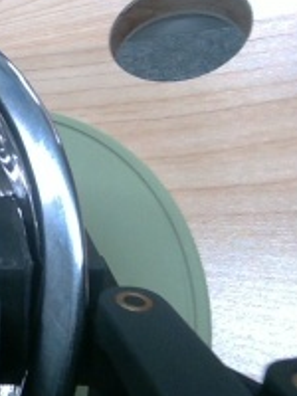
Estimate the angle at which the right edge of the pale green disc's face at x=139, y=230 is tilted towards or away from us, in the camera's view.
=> 4 deg towards.
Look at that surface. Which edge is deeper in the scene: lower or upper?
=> Upper.
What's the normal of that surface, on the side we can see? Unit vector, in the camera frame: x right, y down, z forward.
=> [-0.06, -0.41, -0.91]
